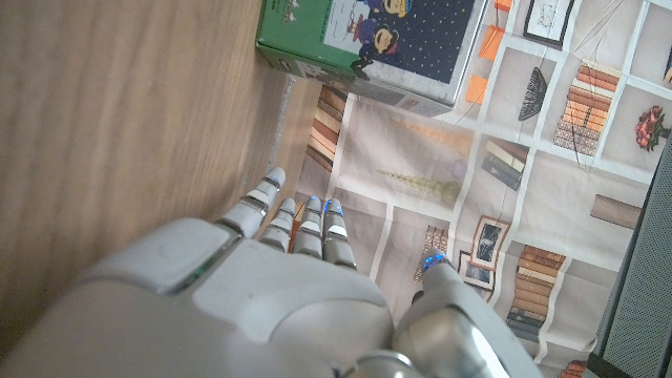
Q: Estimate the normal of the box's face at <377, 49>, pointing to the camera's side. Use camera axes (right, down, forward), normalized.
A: [-0.02, 0.12, -0.99]
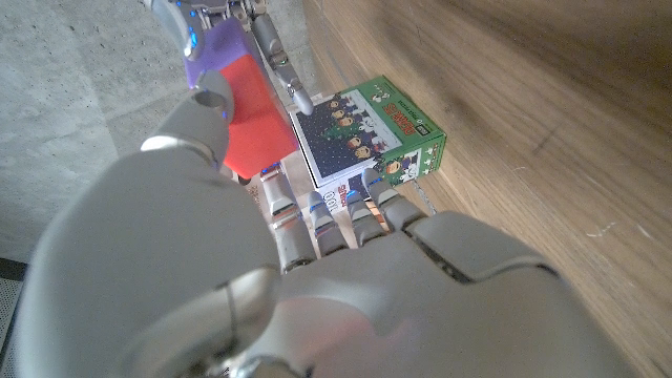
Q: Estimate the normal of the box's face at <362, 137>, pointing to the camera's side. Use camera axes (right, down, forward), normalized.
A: [-0.18, -0.63, -0.75]
